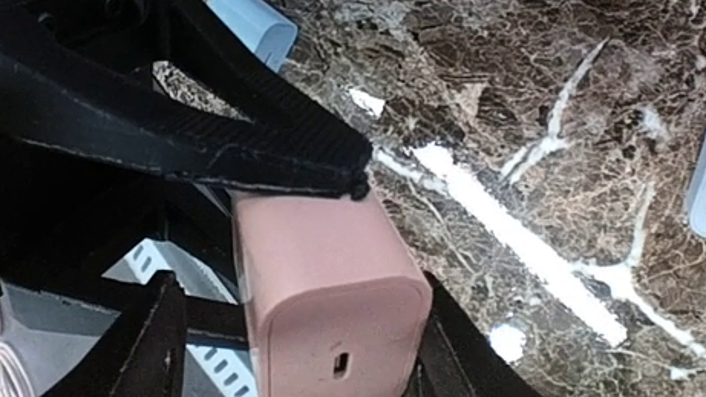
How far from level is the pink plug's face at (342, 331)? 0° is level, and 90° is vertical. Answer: 50°
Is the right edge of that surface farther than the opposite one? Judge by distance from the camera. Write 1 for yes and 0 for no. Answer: 1
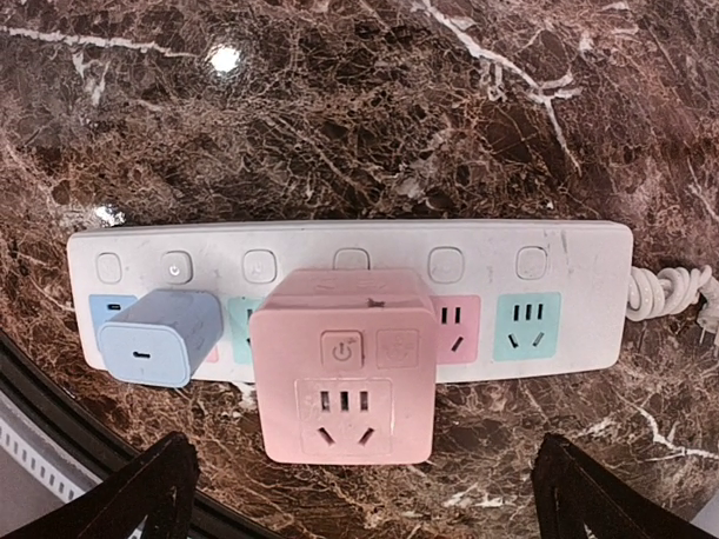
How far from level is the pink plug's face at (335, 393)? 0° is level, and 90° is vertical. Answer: 1°
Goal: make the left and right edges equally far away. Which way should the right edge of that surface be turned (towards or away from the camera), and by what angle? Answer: turn it away from the camera by 5°
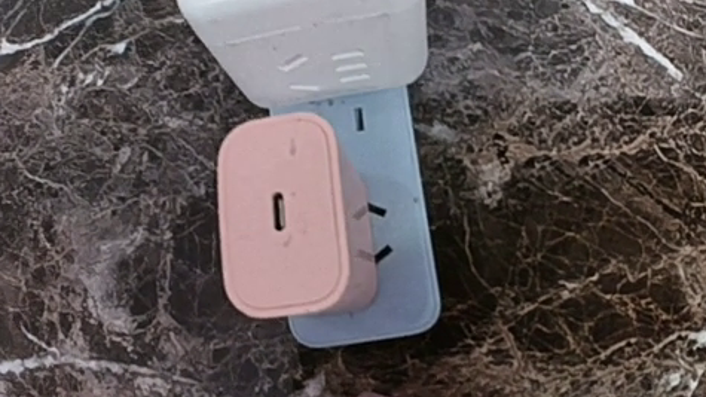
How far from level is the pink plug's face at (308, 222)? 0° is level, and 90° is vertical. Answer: 2°
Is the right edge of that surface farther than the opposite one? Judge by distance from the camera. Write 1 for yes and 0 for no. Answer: 0
